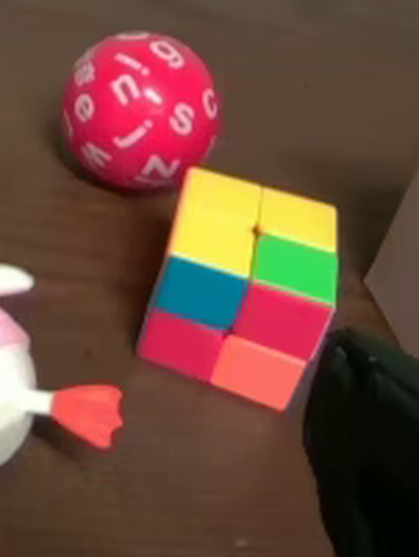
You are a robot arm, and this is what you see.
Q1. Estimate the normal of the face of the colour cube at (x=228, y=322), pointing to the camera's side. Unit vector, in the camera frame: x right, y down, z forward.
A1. [-0.13, 0.65, -0.75]

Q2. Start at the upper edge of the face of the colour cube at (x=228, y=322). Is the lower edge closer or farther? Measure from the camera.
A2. farther

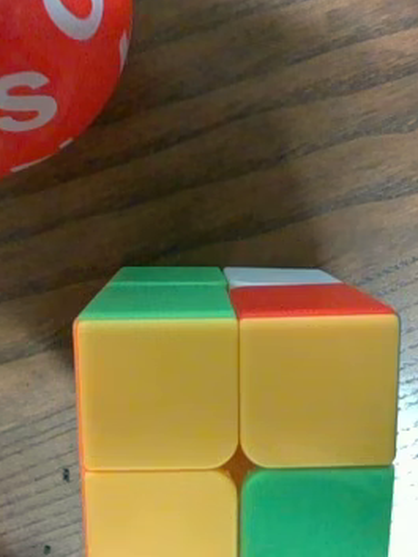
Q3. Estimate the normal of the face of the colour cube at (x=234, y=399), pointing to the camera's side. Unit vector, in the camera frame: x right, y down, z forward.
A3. [0.06, 0.15, -0.99]

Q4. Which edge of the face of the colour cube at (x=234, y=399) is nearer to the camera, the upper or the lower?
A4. upper

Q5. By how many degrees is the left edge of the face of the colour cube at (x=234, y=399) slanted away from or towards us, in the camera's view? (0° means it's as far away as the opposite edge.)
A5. towards by 6 degrees

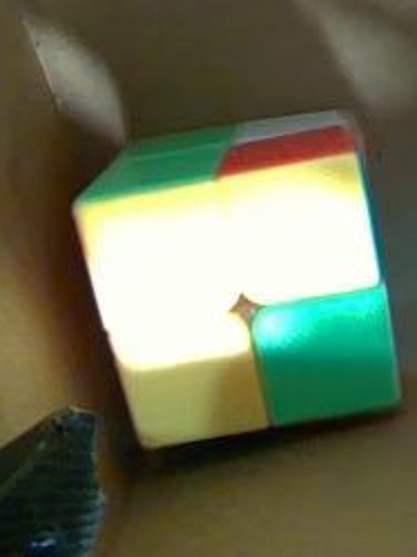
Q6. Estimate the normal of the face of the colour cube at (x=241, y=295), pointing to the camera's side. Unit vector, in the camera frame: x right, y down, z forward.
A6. [-0.07, 0.35, -0.93]

